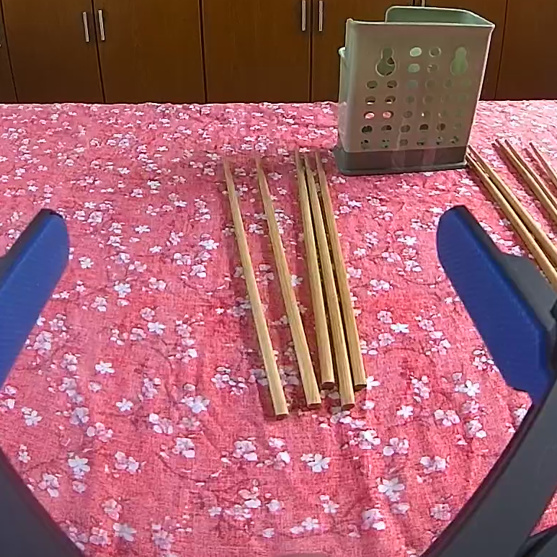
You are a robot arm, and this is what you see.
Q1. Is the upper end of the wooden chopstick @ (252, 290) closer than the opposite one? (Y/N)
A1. N

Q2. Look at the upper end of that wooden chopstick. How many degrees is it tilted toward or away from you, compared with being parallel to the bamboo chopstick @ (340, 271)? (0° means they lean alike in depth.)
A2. 0 degrees.

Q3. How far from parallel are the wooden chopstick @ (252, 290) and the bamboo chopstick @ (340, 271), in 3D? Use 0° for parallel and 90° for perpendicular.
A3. 10 degrees.

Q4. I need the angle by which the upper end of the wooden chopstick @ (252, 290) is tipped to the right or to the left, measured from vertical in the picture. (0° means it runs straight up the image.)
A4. 13 degrees to the left.

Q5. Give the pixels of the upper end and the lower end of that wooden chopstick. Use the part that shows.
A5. (224, 160) and (283, 417)

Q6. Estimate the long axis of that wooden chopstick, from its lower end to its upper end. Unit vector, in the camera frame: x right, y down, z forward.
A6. (-0.20, -0.69, 0.69)

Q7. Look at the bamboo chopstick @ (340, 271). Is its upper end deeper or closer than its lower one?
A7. Deeper.

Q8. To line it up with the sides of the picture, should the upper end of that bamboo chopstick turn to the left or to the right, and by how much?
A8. Turn it 11 degrees to the right.

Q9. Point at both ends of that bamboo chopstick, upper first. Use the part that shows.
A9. (316, 152) and (361, 389)

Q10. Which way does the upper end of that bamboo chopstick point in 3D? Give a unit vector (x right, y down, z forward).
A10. (-0.02, -0.71, 0.70)

